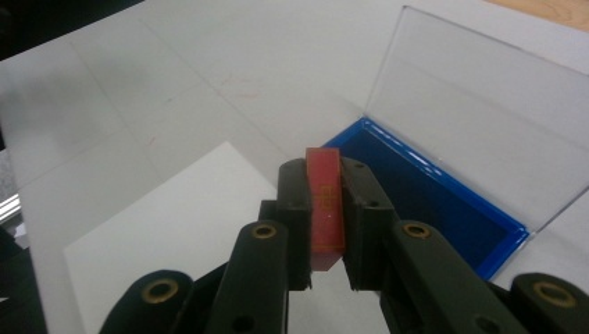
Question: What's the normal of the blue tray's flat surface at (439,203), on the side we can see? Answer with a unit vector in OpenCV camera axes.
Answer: x=-0.14, y=-0.57, z=-0.81

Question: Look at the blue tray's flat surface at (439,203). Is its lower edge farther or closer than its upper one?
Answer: closer

